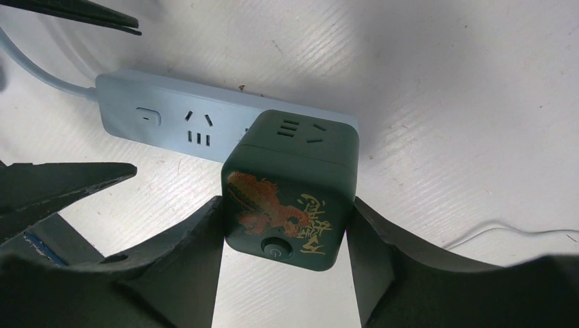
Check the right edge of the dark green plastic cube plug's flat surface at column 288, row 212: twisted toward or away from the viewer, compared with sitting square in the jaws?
toward the viewer
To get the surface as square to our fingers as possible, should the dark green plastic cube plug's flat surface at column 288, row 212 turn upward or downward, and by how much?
turn it 24° downward
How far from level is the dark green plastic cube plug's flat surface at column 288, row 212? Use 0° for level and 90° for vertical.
4°
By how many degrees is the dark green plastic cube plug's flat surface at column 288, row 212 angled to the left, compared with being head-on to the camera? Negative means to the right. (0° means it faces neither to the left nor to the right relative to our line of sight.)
15
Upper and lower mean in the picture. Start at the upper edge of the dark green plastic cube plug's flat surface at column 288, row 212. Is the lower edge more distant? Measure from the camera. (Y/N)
Y
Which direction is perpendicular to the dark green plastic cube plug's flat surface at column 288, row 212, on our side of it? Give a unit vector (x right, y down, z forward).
(-0.21, 0.44, -0.87)
